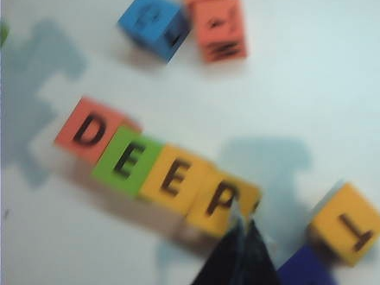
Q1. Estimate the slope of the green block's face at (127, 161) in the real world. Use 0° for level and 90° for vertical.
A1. 0°

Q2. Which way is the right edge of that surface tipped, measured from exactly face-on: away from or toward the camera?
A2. Toward the camera

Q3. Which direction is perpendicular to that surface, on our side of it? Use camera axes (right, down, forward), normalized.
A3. (-0.23, -0.20, -0.95)

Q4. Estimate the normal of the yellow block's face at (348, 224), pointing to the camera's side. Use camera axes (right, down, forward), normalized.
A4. (-0.24, -0.22, -0.95)

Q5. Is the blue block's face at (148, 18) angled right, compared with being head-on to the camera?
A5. Nope

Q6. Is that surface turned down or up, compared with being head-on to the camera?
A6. Up

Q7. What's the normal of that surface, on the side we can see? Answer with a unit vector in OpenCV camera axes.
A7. (-0.23, -0.19, -0.95)

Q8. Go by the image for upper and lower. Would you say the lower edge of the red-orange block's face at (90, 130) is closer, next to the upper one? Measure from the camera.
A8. Yep

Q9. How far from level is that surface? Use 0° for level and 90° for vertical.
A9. 0°

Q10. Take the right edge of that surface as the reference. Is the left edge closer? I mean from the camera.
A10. Nope

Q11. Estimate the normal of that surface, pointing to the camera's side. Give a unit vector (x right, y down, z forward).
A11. (-0.24, -0.21, -0.95)

